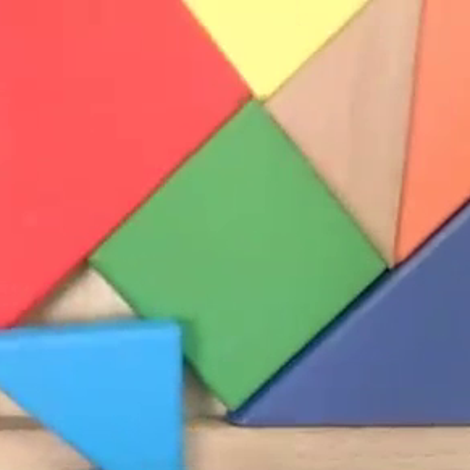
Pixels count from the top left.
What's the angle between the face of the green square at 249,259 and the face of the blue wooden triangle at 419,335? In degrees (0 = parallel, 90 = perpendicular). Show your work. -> Normal (right, down, forward): [0.28, 0.05, -0.96]
Other normal: [0.29, 0.02, -0.96]
Result: 2°
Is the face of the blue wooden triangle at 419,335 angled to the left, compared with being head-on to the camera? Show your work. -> Normal (right, down, forward): [0.29, 0.02, -0.96]
Result: no
